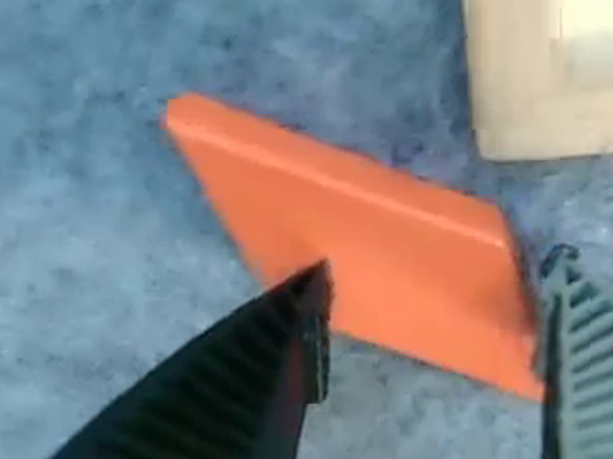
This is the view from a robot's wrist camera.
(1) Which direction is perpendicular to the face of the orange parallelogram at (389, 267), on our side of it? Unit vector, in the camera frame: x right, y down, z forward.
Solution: x=-0.17, y=0.57, z=-0.80
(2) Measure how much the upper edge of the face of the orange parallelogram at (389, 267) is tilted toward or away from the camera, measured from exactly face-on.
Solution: 37° toward
